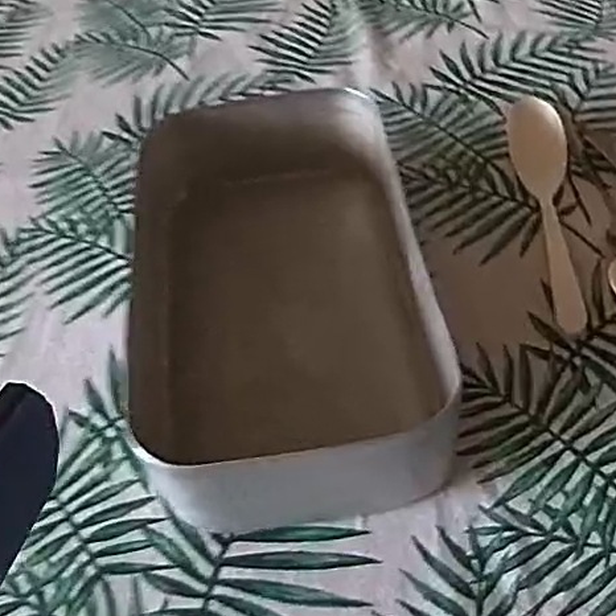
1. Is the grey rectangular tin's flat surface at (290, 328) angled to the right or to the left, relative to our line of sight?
Left
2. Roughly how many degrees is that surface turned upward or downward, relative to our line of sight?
Up by 38 degrees
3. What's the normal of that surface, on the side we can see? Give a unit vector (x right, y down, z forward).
x=-0.12, y=-0.63, z=-0.77
